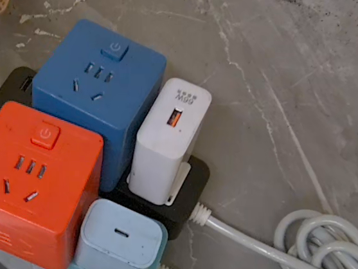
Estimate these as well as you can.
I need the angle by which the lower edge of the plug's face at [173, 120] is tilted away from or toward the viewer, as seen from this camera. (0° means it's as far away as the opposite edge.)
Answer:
35° toward.
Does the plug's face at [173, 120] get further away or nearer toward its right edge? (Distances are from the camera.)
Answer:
Further away.
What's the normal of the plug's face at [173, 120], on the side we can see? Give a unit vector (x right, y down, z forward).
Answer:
[0.22, -0.54, -0.81]
